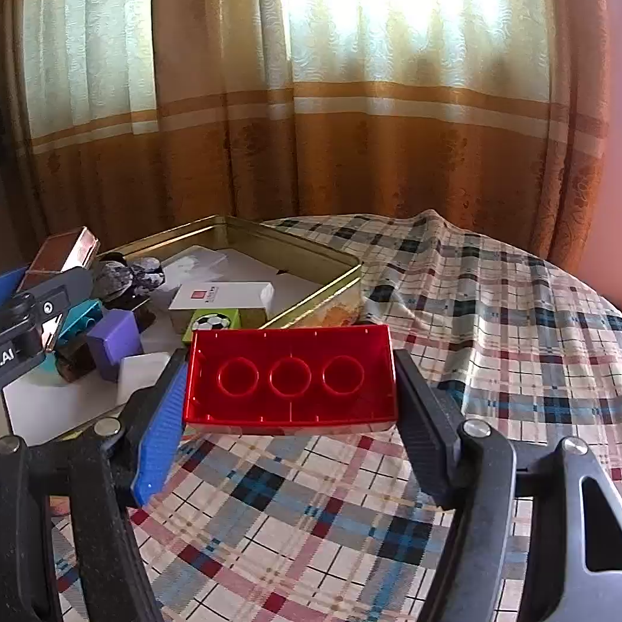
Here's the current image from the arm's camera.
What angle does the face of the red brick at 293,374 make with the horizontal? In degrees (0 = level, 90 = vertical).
34 degrees
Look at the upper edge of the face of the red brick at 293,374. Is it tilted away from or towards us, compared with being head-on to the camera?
away
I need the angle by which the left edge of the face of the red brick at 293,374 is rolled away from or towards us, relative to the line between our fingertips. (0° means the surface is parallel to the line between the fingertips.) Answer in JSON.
{"direction": "away", "degrees": 7}
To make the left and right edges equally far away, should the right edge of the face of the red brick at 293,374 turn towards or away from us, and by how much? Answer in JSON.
{"turn": "away", "degrees": 6}
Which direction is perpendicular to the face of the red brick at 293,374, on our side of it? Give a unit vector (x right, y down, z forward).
x=-0.06, y=-0.39, z=-0.92
